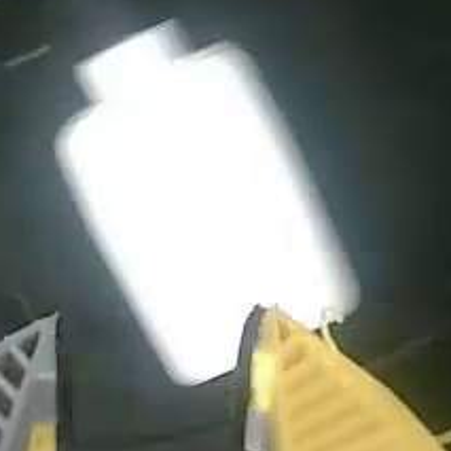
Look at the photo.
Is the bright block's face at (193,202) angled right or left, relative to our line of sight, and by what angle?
1 degree right
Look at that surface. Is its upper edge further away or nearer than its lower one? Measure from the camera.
nearer
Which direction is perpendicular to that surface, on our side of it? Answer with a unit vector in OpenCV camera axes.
(0.05, 0.37, -0.93)
